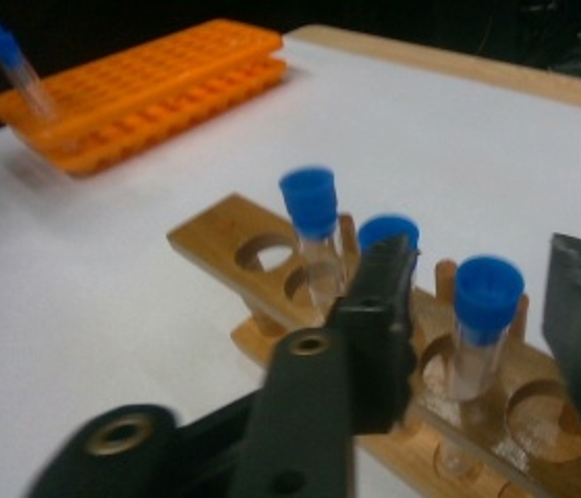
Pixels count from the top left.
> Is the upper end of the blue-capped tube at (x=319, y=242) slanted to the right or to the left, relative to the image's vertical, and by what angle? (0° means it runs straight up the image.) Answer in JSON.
{"direction": "left", "degrees": 10}
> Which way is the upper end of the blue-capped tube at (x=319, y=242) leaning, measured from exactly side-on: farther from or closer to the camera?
Closer.
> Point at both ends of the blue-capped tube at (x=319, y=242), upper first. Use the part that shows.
(x=306, y=167) and (x=332, y=316)
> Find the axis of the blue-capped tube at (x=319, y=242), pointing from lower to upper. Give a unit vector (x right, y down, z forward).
(-0.17, -0.79, -0.58)
